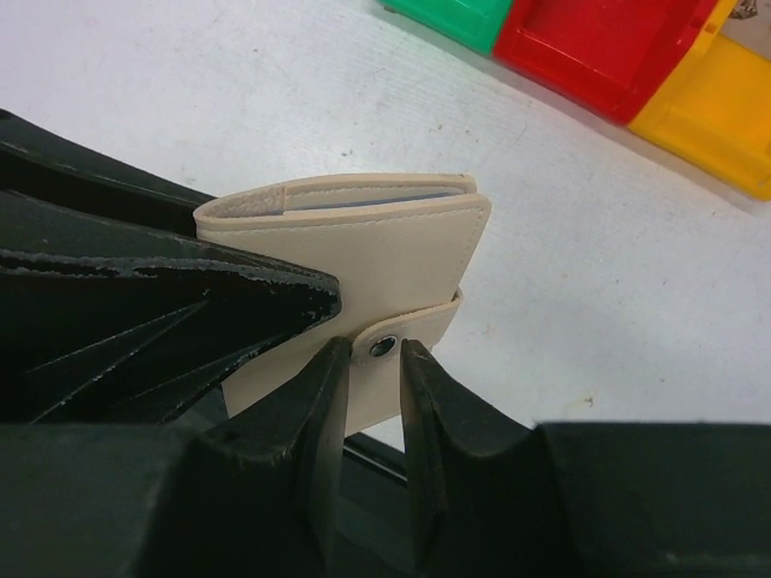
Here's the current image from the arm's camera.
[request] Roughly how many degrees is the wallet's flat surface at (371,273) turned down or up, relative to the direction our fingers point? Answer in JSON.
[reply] {"direction": "up", "degrees": 5}
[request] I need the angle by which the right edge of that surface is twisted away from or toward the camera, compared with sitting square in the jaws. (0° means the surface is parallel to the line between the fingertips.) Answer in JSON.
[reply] {"direction": "away", "degrees": 22}
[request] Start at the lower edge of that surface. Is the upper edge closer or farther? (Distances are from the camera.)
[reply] Closer.
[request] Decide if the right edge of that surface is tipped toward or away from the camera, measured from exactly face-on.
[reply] Away.
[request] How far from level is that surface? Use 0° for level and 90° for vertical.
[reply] 52°.
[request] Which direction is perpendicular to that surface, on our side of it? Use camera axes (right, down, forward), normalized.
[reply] (0.38, 0.65, -0.66)
